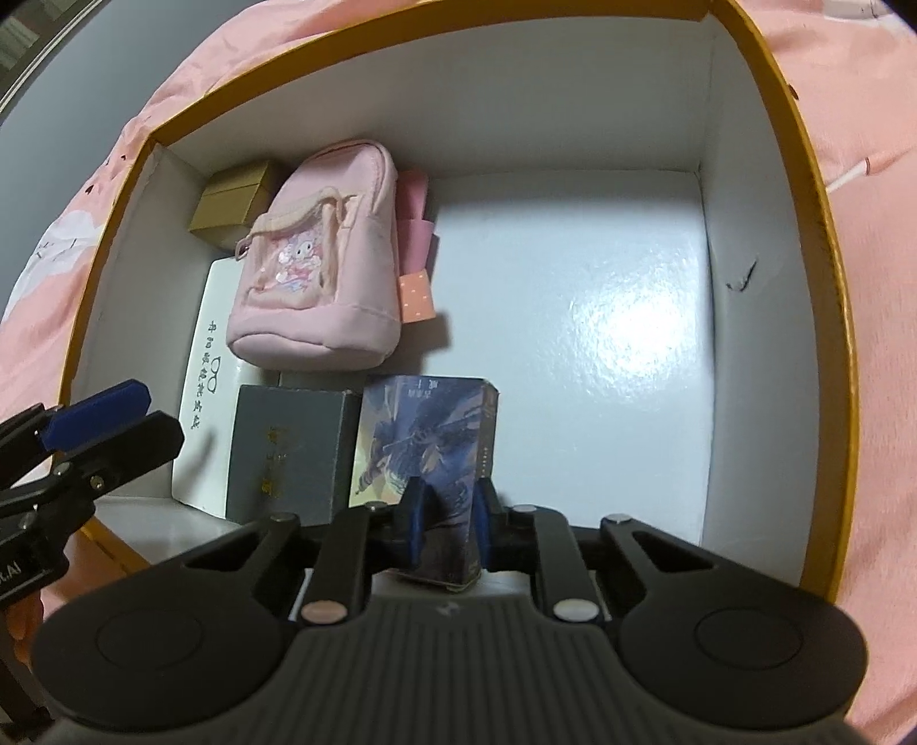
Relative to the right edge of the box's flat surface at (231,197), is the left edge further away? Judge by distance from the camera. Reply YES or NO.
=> YES
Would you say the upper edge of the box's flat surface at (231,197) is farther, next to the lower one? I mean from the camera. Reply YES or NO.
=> YES
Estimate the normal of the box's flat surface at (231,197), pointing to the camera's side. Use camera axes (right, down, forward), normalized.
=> (-0.29, -0.16, -0.94)
